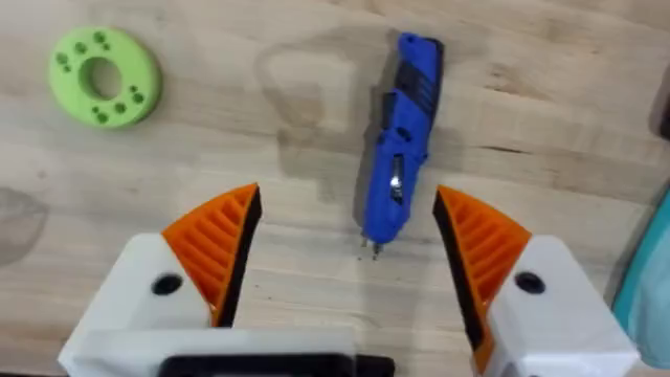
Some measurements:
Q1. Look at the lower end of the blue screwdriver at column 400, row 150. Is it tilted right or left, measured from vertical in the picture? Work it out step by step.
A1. Ends: lower column 375, row 258; upper column 427, row 36
Result: Left

